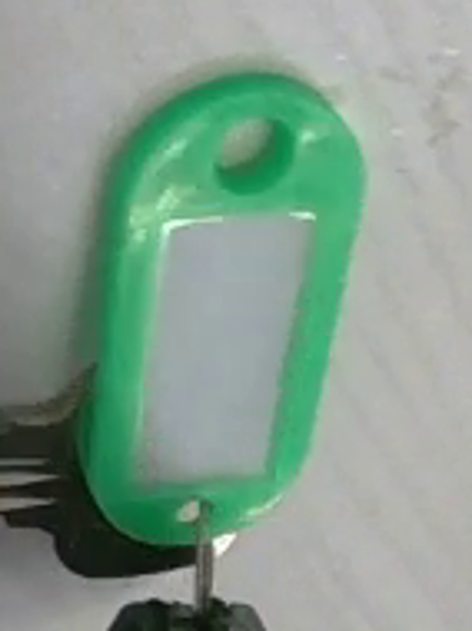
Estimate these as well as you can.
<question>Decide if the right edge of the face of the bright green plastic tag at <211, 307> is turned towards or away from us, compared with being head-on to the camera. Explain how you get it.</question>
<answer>Normal (right, down, forward): x=0.33, y=0.61, z=-0.72
Result: Away</answer>
